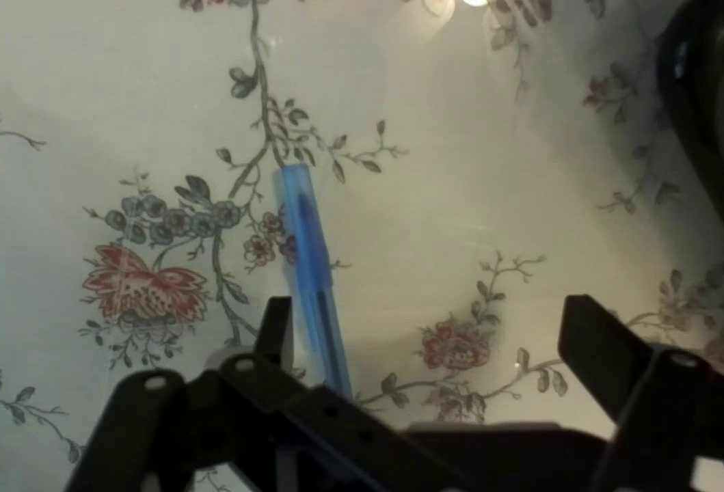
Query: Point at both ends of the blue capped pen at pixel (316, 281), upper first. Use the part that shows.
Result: (294, 164) and (338, 401)
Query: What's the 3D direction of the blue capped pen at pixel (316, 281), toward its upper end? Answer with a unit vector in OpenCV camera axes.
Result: (-0.14, -0.94, -0.30)
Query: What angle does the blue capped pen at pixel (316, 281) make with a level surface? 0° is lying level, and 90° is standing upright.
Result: 2 degrees.
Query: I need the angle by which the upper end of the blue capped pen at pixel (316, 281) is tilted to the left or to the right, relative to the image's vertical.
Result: Left by 10 degrees.
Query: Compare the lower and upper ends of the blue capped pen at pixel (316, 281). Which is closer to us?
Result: Upper.
